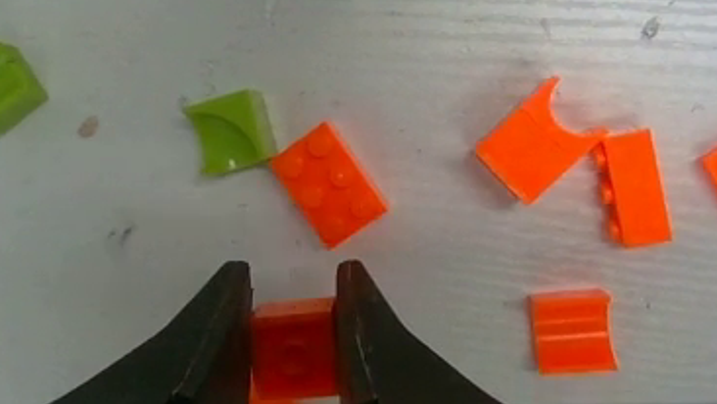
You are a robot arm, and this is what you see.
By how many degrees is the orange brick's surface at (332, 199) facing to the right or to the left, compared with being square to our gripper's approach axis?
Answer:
12 deg to the left
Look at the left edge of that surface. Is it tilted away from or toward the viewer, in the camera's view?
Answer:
away from the viewer
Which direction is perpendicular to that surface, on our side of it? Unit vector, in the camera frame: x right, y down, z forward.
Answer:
x=-0.12, y=0.15, z=-0.98
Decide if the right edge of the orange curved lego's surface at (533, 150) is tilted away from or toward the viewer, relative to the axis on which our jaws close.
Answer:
toward the viewer
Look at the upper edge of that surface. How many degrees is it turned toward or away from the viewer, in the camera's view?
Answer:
2 deg toward the viewer
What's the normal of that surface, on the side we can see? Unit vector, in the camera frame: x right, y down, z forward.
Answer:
x=-0.13, y=0.10, z=-0.99
